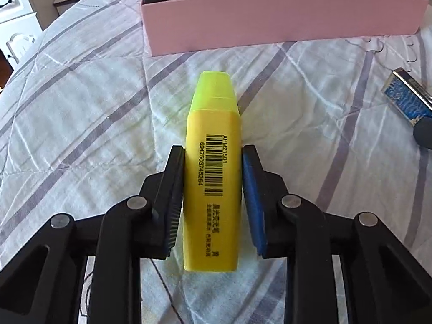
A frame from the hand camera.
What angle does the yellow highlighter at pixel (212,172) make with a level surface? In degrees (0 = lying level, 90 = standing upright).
11°
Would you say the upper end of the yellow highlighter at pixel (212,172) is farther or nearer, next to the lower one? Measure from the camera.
farther
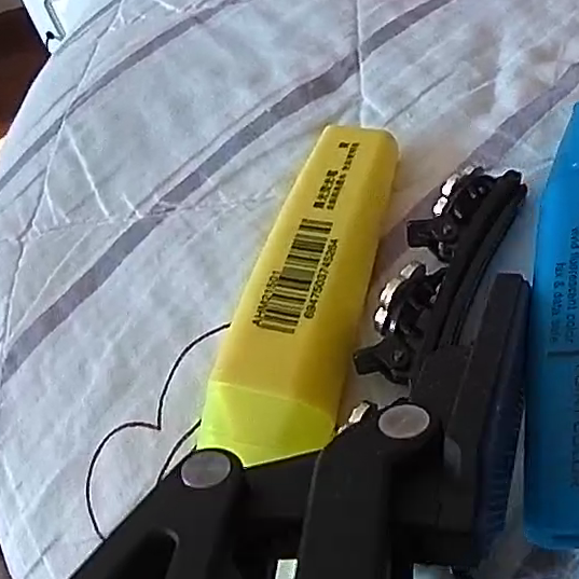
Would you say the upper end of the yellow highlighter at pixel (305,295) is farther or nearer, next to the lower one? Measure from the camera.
farther
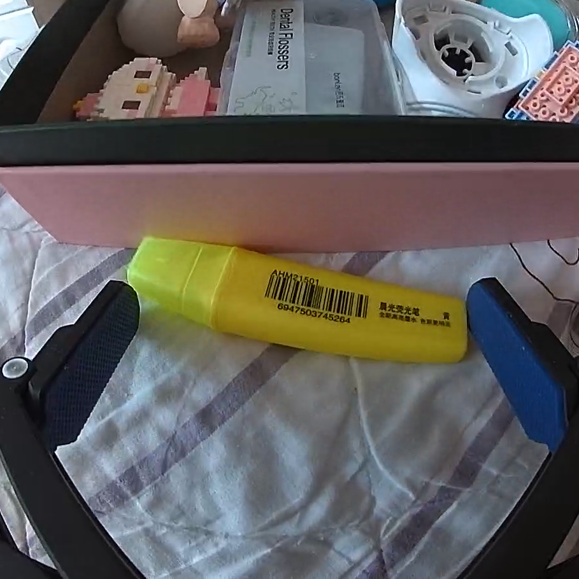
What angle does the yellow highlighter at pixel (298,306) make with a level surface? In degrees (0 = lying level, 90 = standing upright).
2°
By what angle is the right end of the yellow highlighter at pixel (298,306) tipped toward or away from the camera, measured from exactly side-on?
toward by 2°
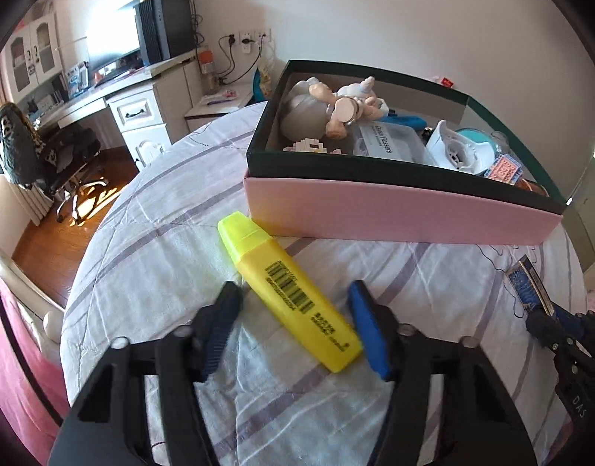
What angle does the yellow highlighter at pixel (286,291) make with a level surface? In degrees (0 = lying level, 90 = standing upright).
5°
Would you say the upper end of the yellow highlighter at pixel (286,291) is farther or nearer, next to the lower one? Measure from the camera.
farther
